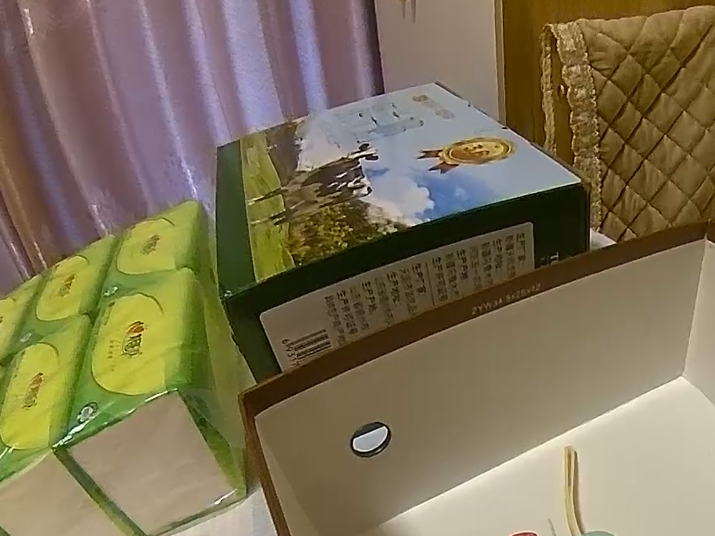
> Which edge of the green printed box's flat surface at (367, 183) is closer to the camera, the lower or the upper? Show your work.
Normal (right, down, forward): (-0.23, -0.82, -0.52)
Result: The lower edge
